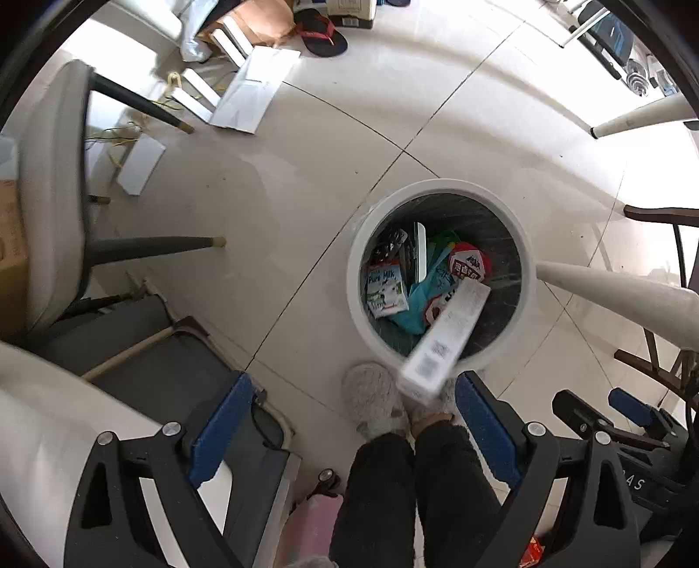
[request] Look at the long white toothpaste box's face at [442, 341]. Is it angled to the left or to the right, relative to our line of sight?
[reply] Right.
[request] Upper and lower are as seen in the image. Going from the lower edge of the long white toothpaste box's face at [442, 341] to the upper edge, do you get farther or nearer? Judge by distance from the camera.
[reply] Farther.
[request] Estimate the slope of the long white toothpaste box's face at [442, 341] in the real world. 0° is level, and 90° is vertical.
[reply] 49 deg.
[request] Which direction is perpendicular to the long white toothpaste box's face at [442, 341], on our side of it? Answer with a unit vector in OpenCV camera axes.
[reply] (0.25, -0.60, -0.76)
